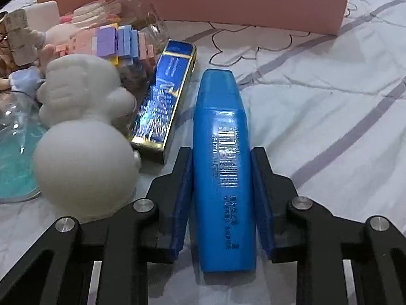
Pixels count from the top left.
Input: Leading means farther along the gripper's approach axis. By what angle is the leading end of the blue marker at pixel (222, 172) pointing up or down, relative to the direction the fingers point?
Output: Up by 39°.
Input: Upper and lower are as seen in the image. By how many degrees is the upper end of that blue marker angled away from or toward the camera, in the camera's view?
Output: Away by 21°.
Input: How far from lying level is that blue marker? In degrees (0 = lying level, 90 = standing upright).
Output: 7°.
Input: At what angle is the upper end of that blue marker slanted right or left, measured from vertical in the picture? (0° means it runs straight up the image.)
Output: Left by 3°.
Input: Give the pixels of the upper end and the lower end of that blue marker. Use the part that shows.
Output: (216, 68) and (228, 276)
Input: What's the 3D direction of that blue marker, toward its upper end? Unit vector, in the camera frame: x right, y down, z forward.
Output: [-0.02, -0.92, 0.38]
